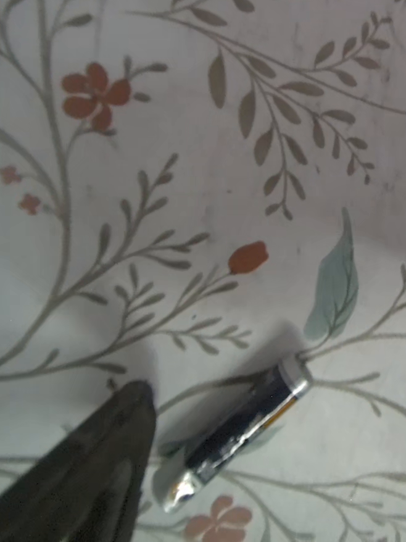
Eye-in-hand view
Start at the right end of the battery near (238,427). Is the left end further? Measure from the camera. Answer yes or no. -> Yes.
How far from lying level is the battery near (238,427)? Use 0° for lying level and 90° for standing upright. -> 2 degrees.
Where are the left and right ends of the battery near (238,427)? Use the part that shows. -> (159,503) and (303,364)
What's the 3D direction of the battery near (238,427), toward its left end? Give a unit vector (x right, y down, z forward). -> x=-0.70, y=0.63, z=0.33
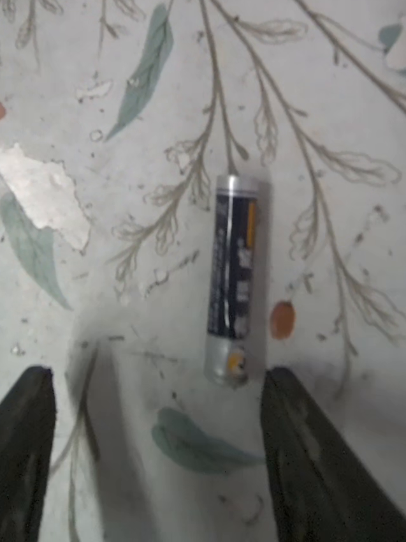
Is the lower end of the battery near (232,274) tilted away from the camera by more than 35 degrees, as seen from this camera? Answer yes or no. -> No.
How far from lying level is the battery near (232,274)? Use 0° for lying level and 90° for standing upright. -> 4 degrees.
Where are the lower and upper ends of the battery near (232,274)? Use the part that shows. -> (223,385) and (239,174)
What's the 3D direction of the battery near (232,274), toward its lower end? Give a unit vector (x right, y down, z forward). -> x=-0.09, y=0.97, z=0.23
